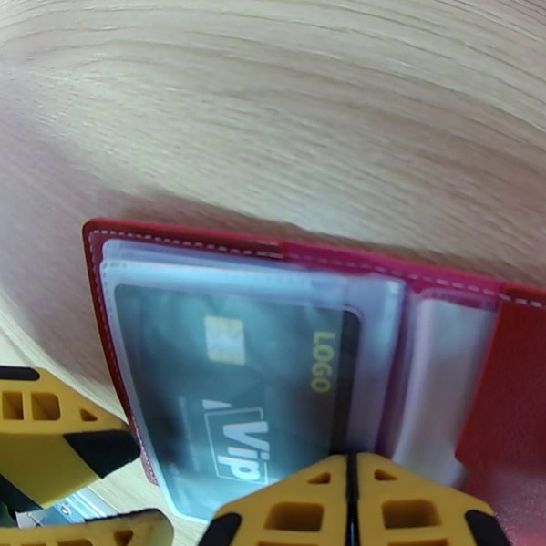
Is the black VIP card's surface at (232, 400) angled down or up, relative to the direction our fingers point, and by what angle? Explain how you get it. Normal (right, down, forward): x=-0.23, y=0.34, z=-0.91
Fingers: x=0.17, y=-0.45, z=0.88
Result: Up by 6°
